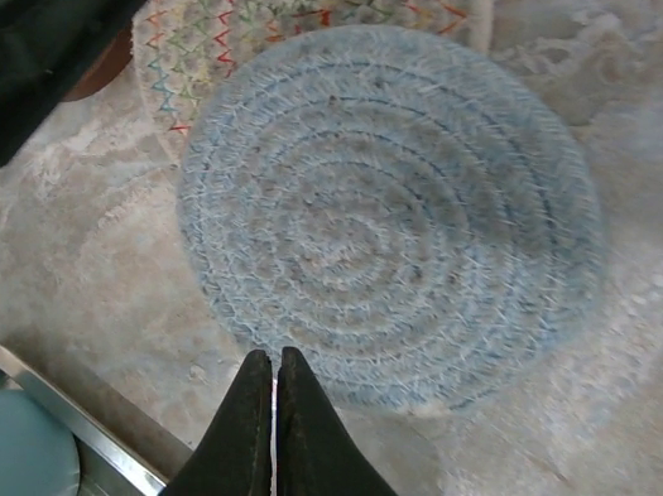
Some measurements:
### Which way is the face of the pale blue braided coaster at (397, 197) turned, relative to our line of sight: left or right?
Left

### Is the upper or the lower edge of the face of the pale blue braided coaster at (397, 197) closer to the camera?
Upper

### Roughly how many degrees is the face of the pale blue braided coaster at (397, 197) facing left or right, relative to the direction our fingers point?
Left by 24 degrees

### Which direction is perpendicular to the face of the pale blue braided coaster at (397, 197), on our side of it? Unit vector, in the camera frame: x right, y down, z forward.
[-0.31, 0.37, -0.88]

